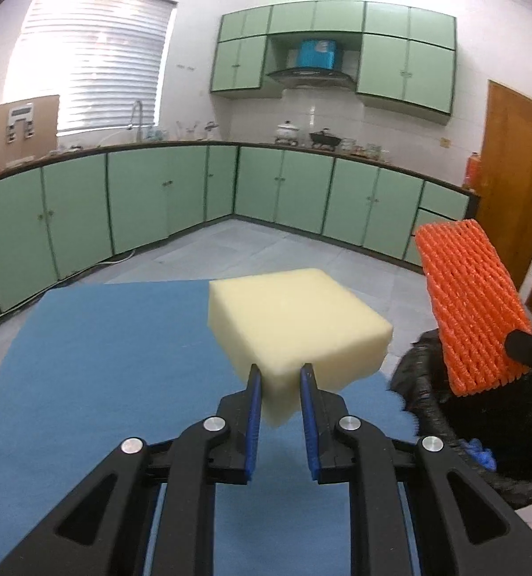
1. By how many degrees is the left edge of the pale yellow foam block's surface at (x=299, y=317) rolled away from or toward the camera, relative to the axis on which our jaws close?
toward by 5 degrees
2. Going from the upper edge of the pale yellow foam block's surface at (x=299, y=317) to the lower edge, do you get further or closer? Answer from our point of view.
closer
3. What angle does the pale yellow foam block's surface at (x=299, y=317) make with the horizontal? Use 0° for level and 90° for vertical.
4 degrees
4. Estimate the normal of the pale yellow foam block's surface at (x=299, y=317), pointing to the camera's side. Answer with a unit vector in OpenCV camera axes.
(0.07, -0.84, -0.54)
